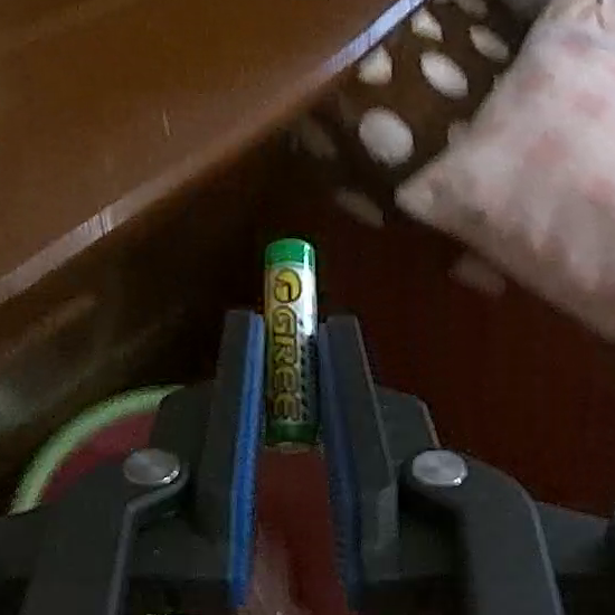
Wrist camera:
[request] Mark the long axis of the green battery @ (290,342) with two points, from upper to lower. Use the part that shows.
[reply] (290,238) and (290,446)
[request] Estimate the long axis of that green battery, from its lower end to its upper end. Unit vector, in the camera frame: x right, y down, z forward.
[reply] (-0.02, -0.83, 0.56)
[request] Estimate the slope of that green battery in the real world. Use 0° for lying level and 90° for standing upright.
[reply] 3°
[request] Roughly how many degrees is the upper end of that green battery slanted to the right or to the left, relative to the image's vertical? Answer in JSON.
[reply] {"direction": "none", "degrees": 0}
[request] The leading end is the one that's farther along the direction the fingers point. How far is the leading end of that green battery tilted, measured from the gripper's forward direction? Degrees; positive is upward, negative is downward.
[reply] 28
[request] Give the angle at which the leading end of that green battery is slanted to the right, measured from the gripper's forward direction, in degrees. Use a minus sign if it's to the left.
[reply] 1
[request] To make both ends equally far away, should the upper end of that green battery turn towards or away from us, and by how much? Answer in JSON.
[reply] {"turn": "towards", "degrees": 32}
